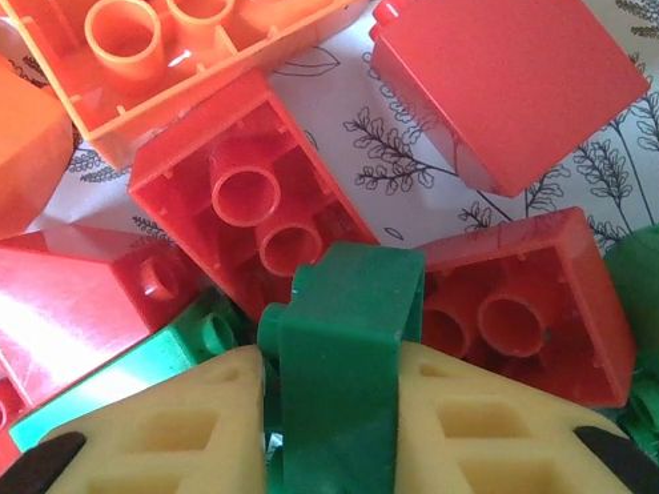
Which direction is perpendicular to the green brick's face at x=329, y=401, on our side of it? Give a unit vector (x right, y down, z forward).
x=-0.24, y=0.36, z=-0.90
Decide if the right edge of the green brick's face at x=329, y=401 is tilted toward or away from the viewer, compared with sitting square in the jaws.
toward
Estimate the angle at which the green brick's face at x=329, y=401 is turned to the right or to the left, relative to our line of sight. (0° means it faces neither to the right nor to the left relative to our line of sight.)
17 deg left
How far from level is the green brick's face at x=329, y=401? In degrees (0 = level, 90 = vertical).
17 deg
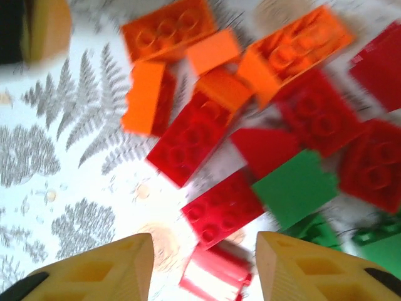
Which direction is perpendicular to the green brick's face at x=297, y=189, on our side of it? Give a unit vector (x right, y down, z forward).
x=-0.16, y=-0.05, z=-0.99
